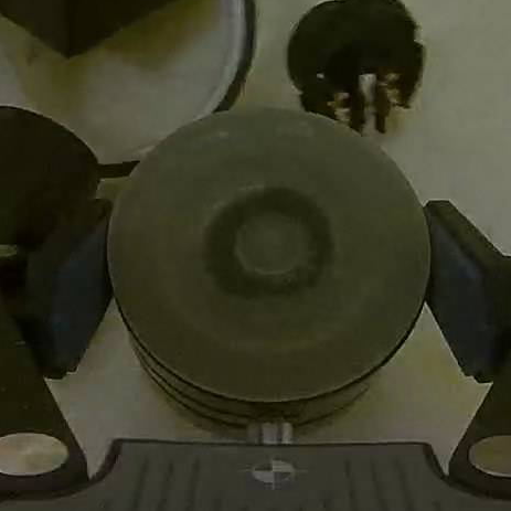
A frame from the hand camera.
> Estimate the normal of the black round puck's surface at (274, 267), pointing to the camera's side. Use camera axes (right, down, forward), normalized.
[-0.05, -0.35, -0.94]
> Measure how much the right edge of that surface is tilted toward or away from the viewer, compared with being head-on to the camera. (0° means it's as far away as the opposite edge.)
Toward by 2°.
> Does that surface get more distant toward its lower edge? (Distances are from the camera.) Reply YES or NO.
NO
